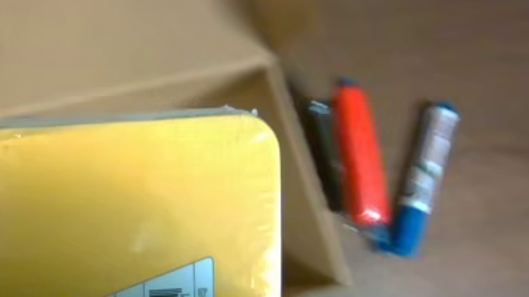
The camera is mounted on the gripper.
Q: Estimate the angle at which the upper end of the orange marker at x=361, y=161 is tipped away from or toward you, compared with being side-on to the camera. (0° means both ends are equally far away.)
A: Toward me by 4 degrees.
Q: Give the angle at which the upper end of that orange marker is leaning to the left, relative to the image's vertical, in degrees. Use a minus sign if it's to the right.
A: 9
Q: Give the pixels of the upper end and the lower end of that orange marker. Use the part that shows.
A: x=348, y=77 and x=375, y=246
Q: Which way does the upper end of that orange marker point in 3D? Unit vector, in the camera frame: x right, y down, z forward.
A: x=-0.16, y=-0.99, z=-0.02
